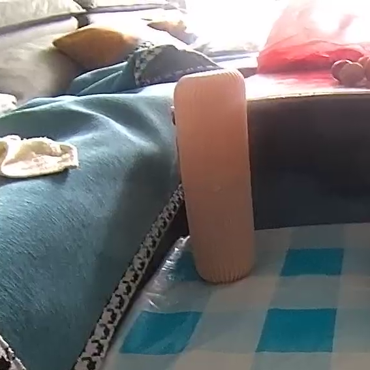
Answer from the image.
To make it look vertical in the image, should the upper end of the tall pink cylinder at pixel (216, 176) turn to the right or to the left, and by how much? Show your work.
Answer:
Ends: upper (211, 71); lower (227, 282)
Result: turn it 4 degrees to the right
